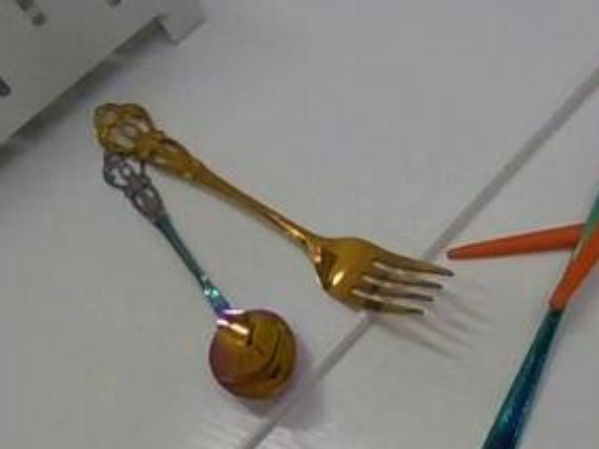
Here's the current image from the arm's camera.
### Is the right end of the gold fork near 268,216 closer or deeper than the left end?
closer

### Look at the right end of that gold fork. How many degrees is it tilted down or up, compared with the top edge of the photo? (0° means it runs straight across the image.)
down by 32 deg

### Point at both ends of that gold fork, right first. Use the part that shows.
426,314 and 96,111

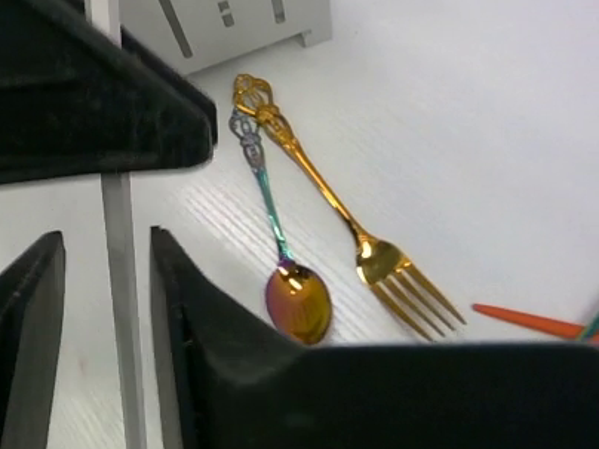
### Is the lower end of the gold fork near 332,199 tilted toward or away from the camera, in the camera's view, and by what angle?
toward the camera by 19 deg

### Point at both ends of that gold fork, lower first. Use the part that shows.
438,338 and 238,76

